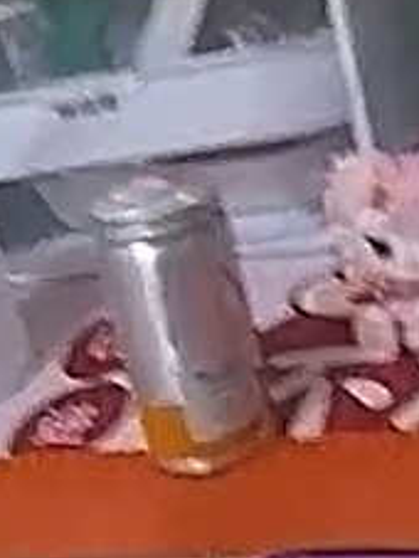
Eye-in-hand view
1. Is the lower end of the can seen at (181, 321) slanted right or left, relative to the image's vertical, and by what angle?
right by 13 degrees
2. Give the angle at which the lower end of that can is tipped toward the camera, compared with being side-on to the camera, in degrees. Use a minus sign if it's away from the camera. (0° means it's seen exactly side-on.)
-18
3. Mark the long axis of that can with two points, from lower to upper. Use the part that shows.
(216, 470) and (148, 173)
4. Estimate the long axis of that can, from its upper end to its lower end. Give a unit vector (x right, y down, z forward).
[0.21, 0.93, 0.29]
